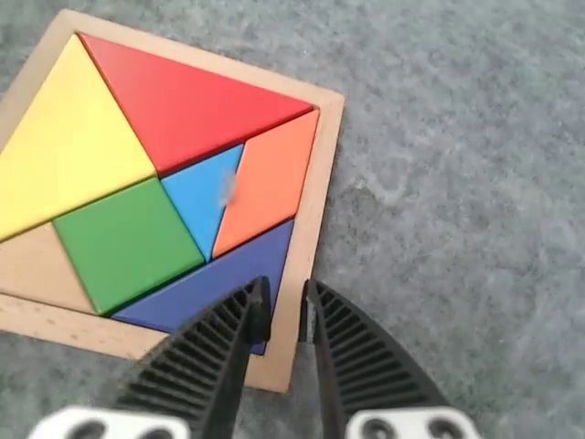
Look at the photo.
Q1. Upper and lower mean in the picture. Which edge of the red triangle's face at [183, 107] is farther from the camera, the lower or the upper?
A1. the upper edge

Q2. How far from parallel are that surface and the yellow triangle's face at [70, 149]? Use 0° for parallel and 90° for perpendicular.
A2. 1 degree

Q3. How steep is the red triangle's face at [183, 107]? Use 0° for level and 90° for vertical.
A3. 2 degrees

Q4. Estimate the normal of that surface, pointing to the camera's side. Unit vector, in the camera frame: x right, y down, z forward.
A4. [0.17, -0.37, -0.91]

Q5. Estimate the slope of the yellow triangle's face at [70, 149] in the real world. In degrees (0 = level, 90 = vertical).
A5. 3 degrees

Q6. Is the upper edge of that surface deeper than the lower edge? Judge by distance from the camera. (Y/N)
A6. Y

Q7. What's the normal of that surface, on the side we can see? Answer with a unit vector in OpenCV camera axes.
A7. [0.15, -0.38, -0.91]

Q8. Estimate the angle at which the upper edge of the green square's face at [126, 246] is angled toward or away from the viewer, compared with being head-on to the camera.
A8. 16 degrees away from the viewer

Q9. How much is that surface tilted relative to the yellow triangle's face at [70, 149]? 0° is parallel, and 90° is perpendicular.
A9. 4 degrees

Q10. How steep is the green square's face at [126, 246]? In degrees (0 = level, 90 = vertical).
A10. 1 degree

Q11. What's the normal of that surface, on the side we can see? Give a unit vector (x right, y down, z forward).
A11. [0.18, -0.33, -0.93]

